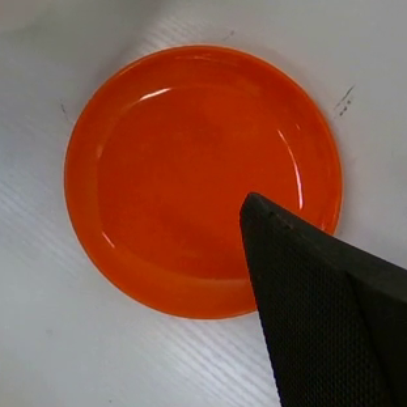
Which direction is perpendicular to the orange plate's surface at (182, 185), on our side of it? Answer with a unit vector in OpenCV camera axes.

x=-0.07, y=0.18, z=-0.98

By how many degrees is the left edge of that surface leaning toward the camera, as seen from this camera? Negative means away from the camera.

-6

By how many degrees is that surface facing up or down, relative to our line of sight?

8 degrees down

